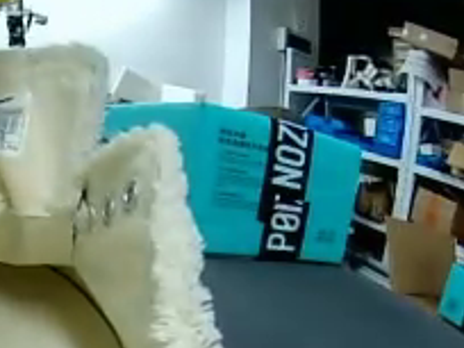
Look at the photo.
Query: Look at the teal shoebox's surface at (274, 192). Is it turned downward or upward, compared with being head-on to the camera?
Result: down
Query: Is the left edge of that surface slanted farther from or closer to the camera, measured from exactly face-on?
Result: closer
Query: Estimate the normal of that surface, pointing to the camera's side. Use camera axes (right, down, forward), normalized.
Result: (0.55, 0.14, -0.82)
